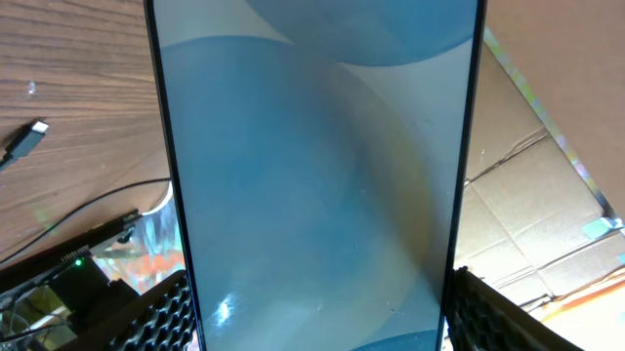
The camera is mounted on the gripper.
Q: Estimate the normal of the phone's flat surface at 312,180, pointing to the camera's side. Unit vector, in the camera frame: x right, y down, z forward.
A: [0.02, 0.30, -0.95]
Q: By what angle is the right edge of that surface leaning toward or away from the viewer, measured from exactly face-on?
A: Away from the viewer by 1 degree.
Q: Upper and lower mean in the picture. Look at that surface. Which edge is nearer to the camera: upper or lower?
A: The upper edge.
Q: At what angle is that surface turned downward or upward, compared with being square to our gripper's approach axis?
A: Upward by 8 degrees.
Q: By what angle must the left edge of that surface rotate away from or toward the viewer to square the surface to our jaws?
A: Turn it away from the viewer by 1 degree.
